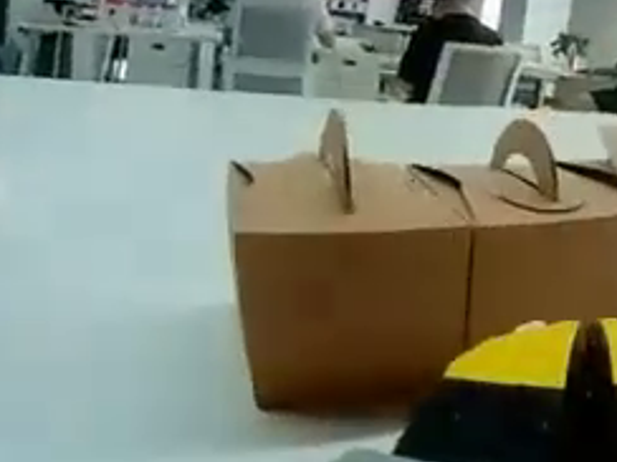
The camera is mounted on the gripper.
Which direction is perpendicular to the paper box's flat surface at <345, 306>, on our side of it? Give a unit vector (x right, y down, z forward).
[0.15, 0.37, -0.92]
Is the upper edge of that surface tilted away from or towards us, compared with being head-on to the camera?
towards
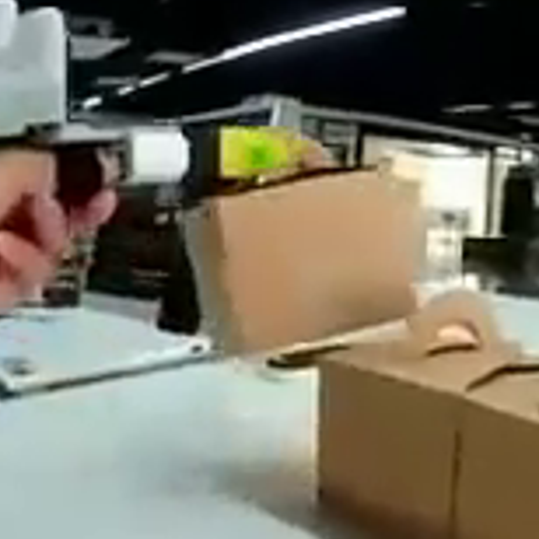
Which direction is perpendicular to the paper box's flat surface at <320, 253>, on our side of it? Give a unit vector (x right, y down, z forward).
[0.23, 0.02, -0.97]
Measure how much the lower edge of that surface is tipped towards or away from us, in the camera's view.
0°
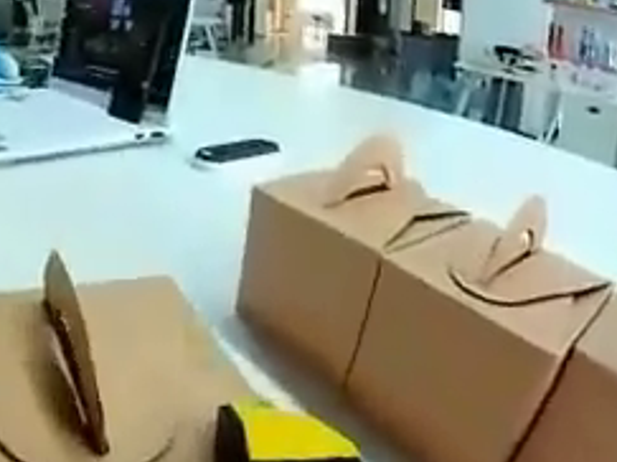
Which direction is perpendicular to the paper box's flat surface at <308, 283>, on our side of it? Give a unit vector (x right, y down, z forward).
[-0.70, 0.18, -0.69]
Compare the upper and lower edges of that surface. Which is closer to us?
upper
